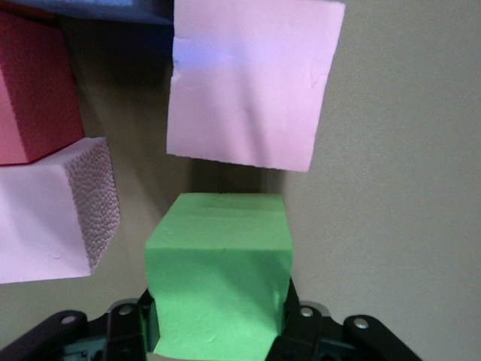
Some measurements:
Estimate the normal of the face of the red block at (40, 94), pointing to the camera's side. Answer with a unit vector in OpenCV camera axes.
x=1.00, y=-0.05, z=0.07

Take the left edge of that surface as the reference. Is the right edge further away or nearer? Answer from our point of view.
further away

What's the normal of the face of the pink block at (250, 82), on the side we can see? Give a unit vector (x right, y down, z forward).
x=-0.09, y=0.37, z=-0.93

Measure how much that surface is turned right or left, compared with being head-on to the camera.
left by 3°

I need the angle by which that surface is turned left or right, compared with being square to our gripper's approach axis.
left by 5°

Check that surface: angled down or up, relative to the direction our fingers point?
down

